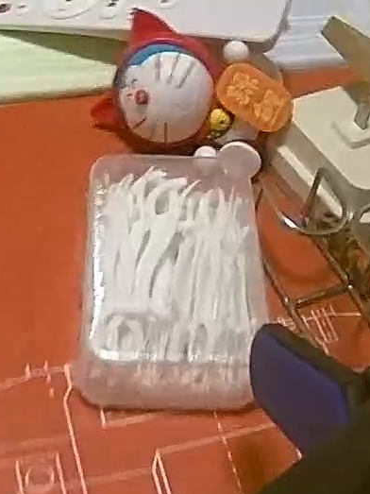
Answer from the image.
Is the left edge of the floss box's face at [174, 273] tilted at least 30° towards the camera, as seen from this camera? no
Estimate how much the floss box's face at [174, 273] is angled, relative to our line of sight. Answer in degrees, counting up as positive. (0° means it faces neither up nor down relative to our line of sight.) 34
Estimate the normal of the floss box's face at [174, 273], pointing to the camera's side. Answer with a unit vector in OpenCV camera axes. (0.21, -0.58, -0.79)
